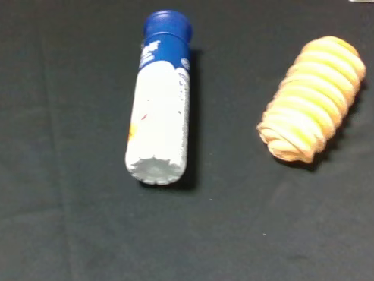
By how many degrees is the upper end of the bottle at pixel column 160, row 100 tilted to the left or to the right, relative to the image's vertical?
right by 5°

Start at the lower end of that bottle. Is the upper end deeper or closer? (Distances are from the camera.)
deeper

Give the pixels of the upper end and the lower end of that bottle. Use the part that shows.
column 168, row 10 and column 153, row 184

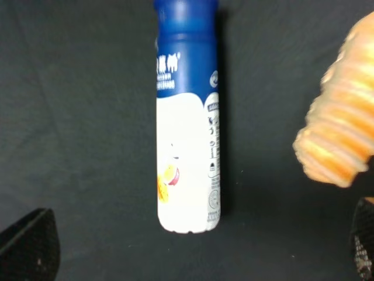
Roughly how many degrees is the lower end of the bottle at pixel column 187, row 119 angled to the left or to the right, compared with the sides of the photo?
left by 1°

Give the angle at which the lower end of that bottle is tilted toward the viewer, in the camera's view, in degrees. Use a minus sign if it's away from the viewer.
-1

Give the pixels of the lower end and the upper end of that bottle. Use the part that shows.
column 186, row 232 and column 189, row 0

